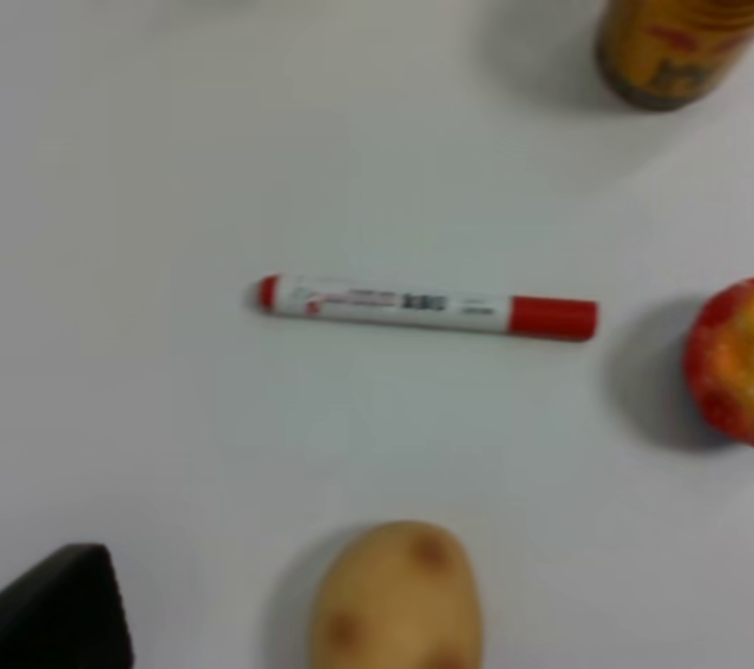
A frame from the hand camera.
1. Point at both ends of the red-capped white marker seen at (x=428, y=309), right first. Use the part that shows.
(x=597, y=324) and (x=258, y=293)
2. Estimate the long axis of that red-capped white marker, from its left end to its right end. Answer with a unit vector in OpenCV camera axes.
[0.99, 0.09, -0.10]
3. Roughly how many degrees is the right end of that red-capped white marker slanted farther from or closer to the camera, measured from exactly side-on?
2 degrees closer to the camera
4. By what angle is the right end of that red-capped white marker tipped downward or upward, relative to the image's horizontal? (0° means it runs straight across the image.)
5 degrees downward
